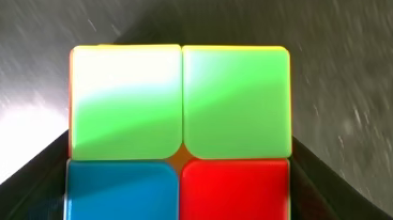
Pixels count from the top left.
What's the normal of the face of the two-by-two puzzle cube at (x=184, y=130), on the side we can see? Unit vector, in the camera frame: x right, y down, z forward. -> x=0.09, y=0.11, z=-0.99
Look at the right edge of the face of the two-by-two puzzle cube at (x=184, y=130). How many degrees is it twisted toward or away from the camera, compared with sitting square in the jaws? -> 3 degrees away
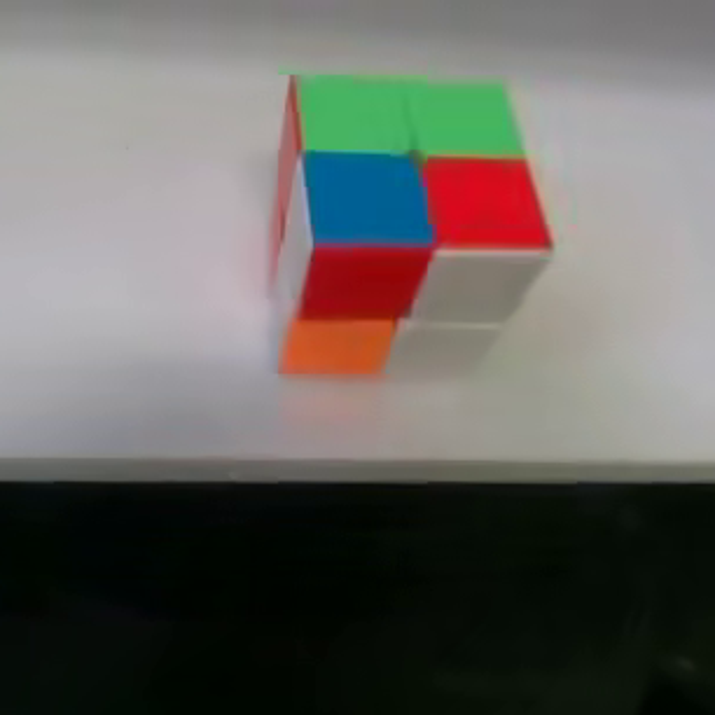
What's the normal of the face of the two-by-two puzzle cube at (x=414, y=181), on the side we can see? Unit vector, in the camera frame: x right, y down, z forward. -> x=0.23, y=-0.52, z=-0.82
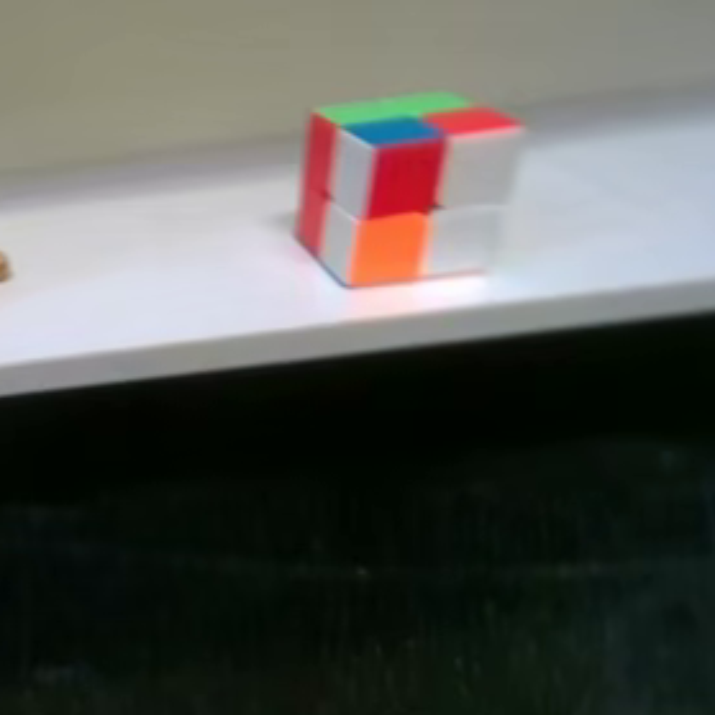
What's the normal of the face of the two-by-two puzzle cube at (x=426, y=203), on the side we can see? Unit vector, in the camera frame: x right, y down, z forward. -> x=0.42, y=0.50, z=-0.76
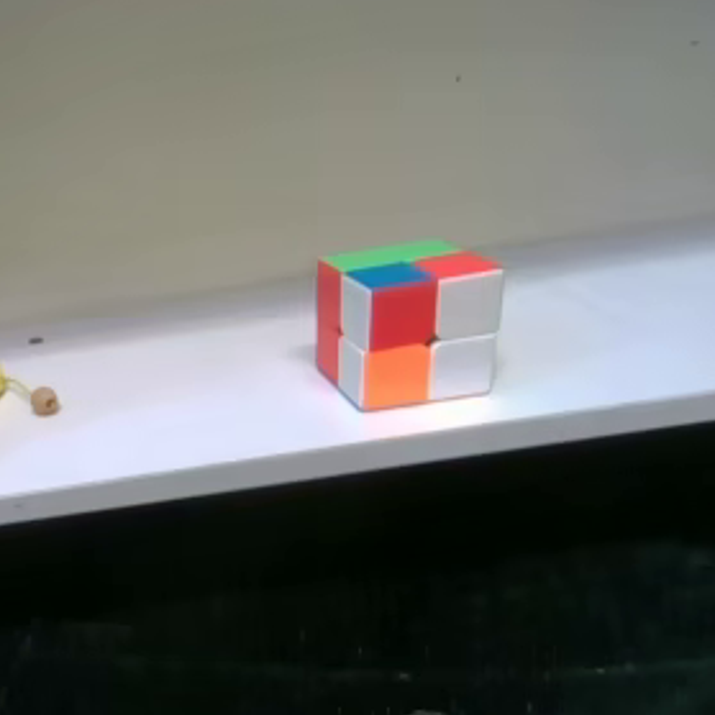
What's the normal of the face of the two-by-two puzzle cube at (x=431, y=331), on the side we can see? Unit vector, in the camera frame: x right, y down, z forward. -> x=0.42, y=0.37, z=-0.83
